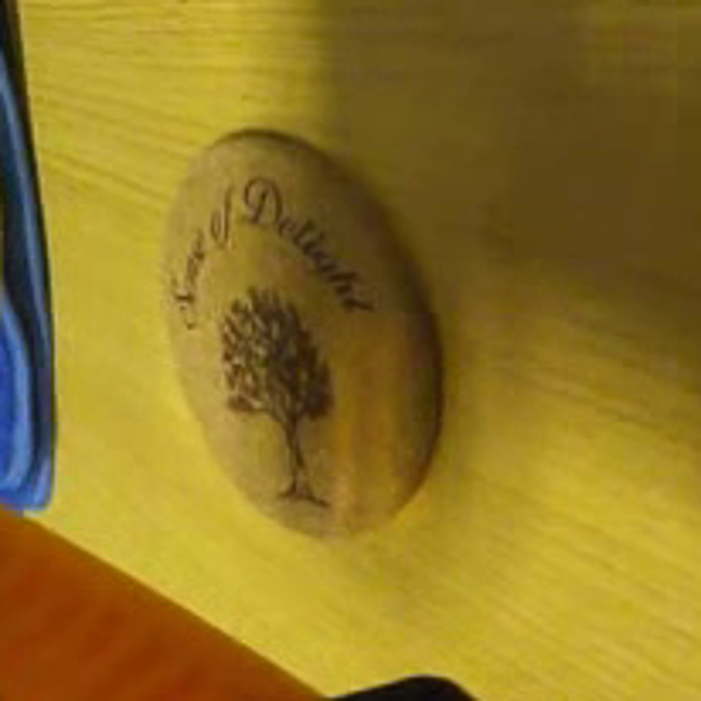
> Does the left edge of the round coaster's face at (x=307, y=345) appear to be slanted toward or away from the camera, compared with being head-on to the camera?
away
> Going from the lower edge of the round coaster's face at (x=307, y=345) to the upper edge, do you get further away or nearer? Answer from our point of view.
nearer
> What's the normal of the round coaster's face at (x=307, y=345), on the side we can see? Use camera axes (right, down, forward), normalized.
[-0.77, 0.34, -0.54]
